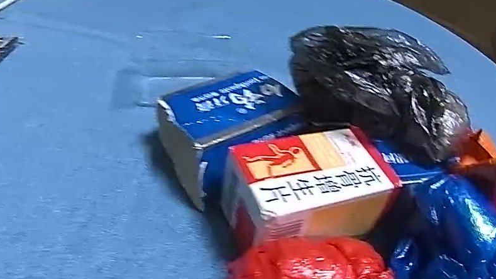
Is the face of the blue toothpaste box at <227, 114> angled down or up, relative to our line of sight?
Up.
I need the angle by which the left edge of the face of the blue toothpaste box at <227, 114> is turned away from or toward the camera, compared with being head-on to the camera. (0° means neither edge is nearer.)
9 degrees toward the camera.
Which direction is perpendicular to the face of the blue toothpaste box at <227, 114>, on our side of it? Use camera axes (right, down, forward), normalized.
(0.13, -0.78, -0.62)
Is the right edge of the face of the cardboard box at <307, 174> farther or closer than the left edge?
Farther.
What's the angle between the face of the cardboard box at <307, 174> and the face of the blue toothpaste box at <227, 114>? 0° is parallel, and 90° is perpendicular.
1 degree.
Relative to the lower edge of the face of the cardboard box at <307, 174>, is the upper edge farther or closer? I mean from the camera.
Farther.
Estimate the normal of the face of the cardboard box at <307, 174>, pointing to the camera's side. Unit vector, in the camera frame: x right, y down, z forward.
(0.14, -0.77, -0.63)
